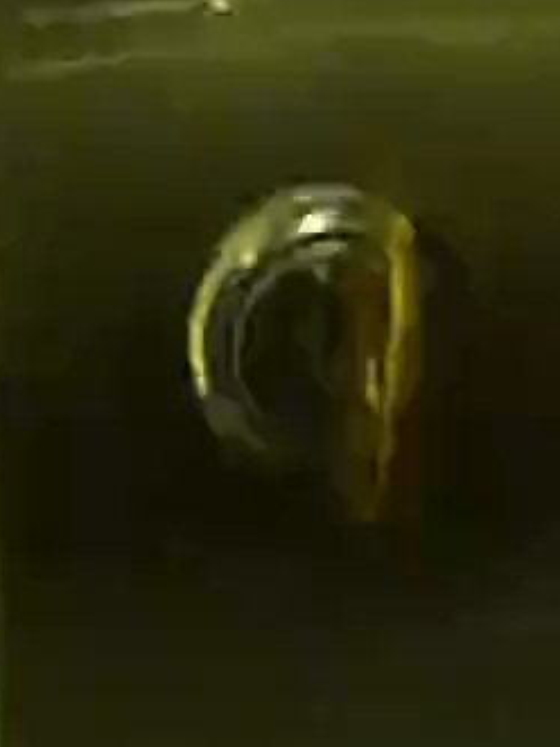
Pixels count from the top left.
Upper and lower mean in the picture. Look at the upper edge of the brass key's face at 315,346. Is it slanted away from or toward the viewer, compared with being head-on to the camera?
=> toward the viewer
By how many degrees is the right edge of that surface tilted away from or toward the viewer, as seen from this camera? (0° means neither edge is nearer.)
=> 9 deg away from the viewer
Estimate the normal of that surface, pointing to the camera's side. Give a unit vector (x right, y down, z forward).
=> [0.13, 0.15, -0.98]
